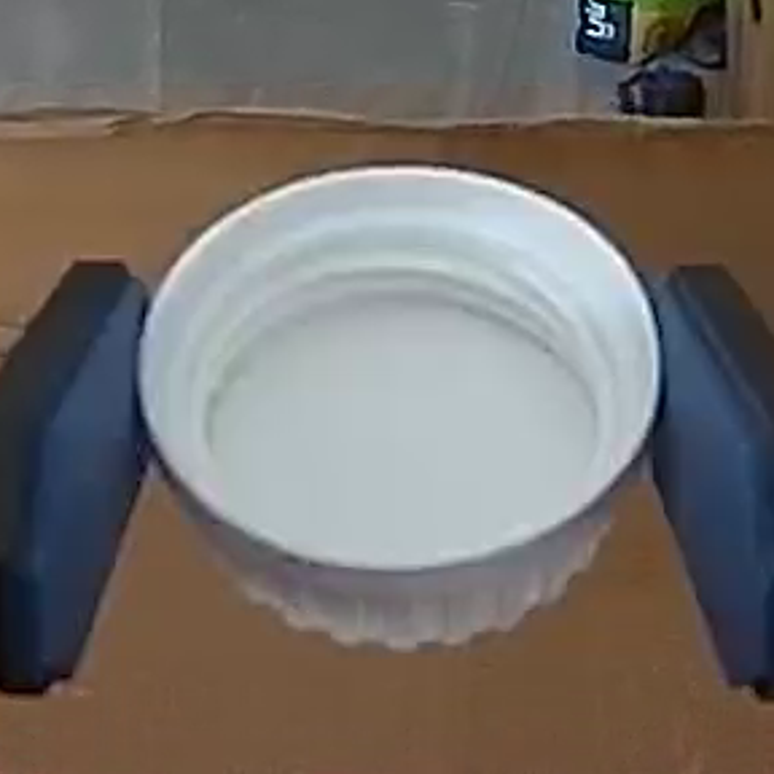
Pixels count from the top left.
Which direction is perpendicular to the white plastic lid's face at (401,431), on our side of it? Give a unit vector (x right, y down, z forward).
[0.03, -0.69, -0.72]
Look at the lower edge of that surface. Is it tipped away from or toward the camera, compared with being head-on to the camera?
Toward.
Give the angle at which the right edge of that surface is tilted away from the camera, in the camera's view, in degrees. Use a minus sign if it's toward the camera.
3
